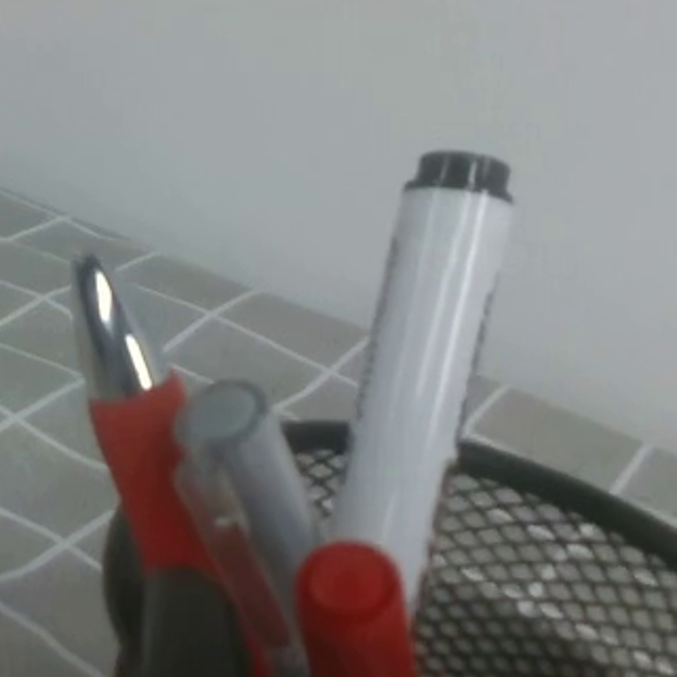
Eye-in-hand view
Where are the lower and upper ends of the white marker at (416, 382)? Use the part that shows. (364, 602) and (471, 154)
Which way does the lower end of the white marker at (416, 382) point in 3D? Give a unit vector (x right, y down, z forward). [-0.21, 0.96, -0.18]
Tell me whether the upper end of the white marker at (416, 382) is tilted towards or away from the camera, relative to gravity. away
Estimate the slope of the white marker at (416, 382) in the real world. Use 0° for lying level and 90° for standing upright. 57 deg
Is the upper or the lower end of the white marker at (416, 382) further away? upper
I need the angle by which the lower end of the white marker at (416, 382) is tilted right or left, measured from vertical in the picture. left by 13 deg
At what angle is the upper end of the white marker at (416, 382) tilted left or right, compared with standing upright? left by 6 deg
